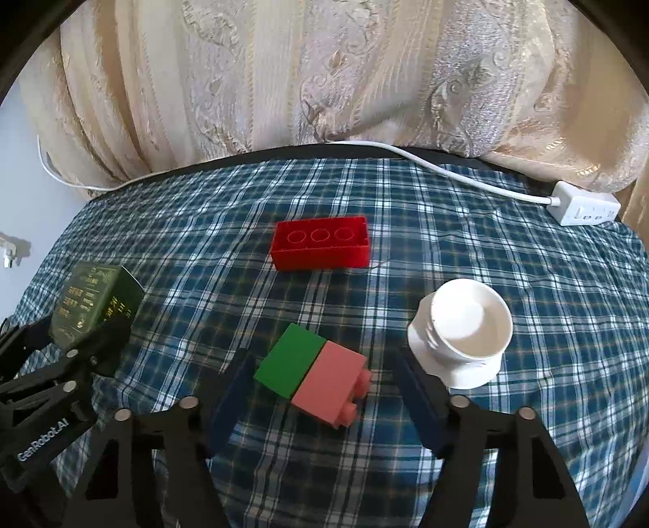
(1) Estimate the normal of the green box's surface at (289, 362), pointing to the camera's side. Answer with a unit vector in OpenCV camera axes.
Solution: x=-0.12, y=-0.66, z=-0.74
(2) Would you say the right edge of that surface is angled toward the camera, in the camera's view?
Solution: yes
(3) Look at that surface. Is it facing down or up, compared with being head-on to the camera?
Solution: up
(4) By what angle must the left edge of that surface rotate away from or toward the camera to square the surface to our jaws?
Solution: turn it toward the camera by 7°
